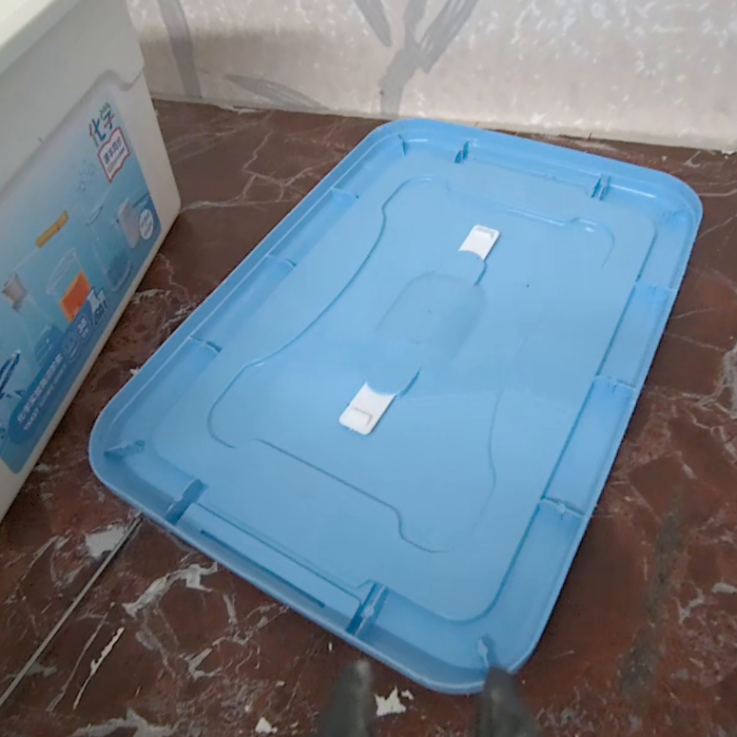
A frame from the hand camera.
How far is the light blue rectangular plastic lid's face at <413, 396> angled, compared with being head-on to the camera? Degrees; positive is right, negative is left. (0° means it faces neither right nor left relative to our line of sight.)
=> -6
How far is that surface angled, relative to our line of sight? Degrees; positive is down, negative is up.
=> -37
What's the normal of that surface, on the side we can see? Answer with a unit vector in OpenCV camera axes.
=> (-0.14, -0.63, -0.76)
